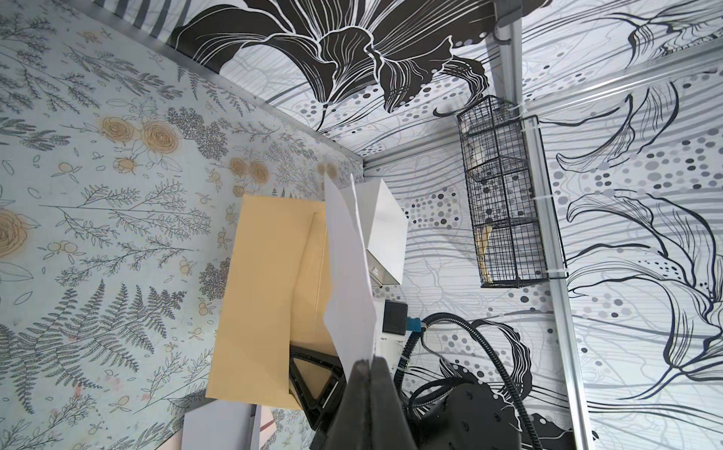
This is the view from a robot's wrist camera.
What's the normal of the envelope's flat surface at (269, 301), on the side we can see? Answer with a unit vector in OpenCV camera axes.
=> [-0.03, -0.23, -0.97]
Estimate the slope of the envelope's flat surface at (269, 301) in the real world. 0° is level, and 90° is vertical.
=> 59°
